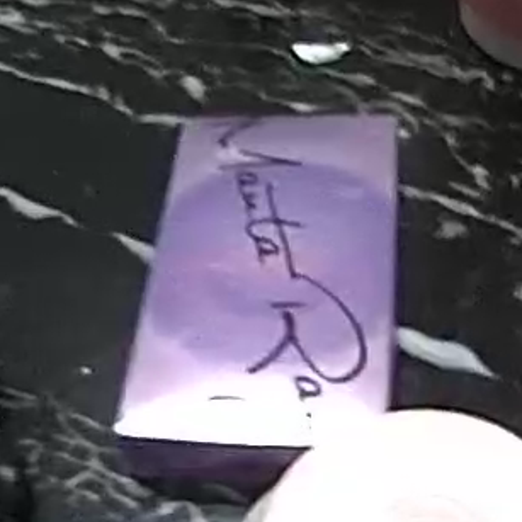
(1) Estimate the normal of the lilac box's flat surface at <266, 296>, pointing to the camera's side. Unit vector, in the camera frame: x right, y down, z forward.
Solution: (-0.10, -0.66, -0.75)
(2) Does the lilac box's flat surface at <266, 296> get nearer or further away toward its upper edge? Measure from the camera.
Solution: further away
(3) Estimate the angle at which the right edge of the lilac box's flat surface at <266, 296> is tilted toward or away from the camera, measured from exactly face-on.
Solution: 7° toward the camera
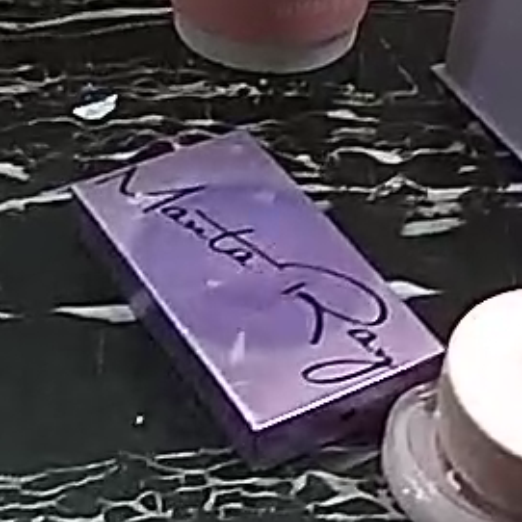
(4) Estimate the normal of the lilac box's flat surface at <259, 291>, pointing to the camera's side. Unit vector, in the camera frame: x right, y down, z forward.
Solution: (0.07, -0.72, -0.69)
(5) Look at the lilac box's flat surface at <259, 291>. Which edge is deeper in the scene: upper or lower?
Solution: the upper edge
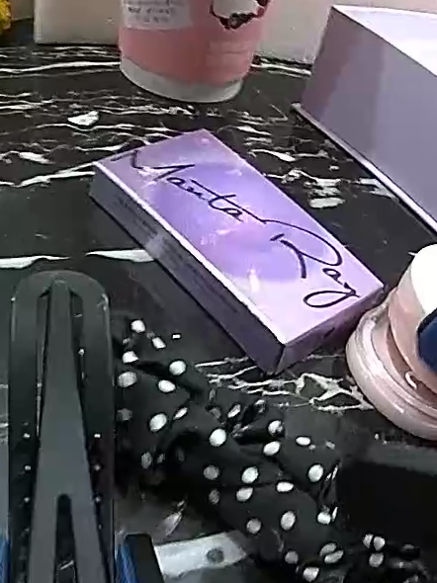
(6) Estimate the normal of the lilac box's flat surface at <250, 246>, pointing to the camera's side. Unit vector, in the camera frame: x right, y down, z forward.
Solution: (0.25, -0.67, -0.70)
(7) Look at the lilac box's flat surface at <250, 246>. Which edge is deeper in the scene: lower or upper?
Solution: the upper edge
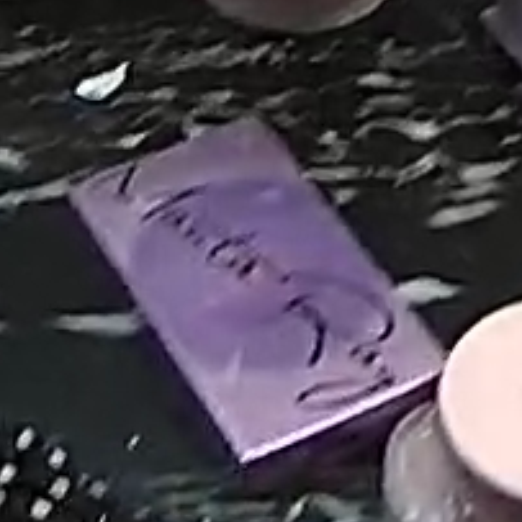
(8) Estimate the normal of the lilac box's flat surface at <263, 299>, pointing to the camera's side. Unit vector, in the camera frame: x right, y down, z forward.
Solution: (-0.02, -0.65, -0.76)
